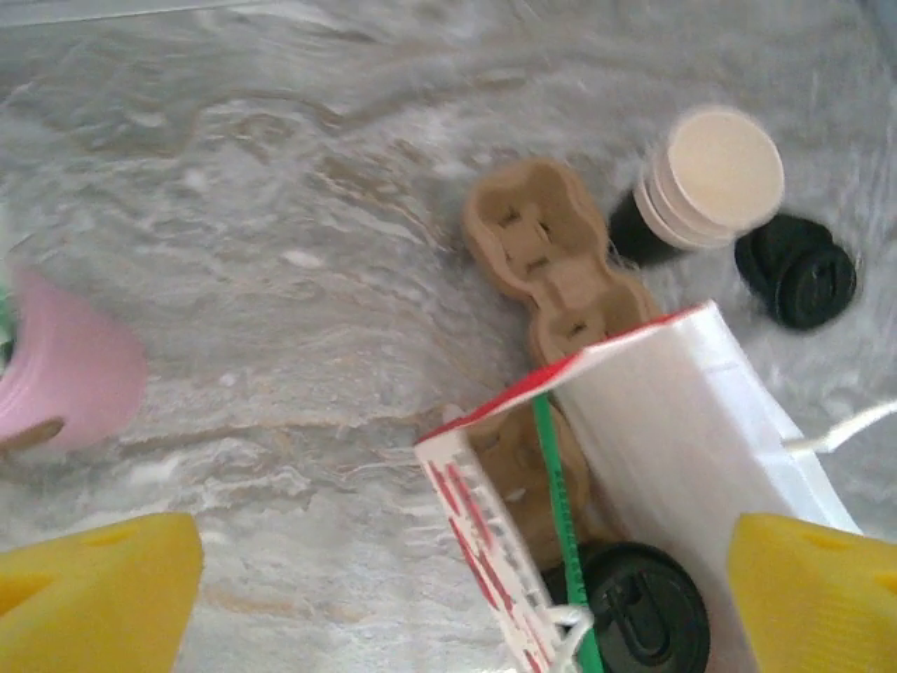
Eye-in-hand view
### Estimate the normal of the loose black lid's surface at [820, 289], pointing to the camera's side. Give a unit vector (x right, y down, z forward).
[0.24, 0.27, -0.93]

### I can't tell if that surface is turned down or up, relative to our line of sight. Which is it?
Down

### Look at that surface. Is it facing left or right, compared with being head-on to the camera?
Right

